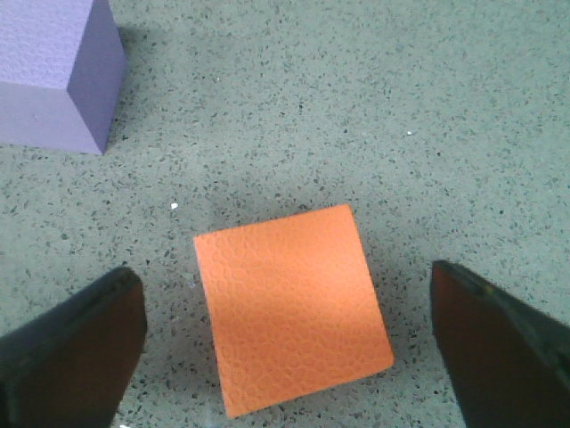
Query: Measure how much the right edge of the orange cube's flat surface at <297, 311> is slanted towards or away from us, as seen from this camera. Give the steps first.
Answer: Normal (right, down, forward): (0.12, -0.31, -0.94)
Result: away from us by 8°
